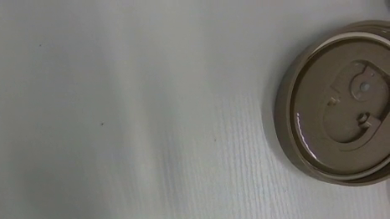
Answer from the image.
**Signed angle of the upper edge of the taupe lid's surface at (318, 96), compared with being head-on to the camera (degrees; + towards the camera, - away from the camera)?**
-7

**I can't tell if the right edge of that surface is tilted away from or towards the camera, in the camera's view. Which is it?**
Away from the camera

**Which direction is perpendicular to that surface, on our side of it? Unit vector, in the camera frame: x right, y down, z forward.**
(0.26, -0.10, -0.96)

